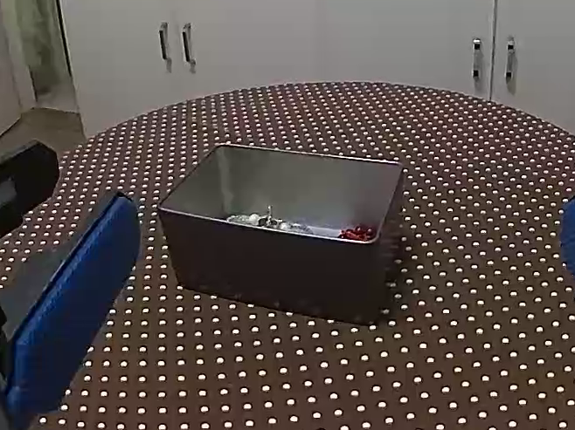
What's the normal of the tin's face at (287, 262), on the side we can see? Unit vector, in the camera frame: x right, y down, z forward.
x=-0.34, y=0.55, z=-0.76
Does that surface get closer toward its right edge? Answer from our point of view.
Yep
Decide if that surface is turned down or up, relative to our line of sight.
Down
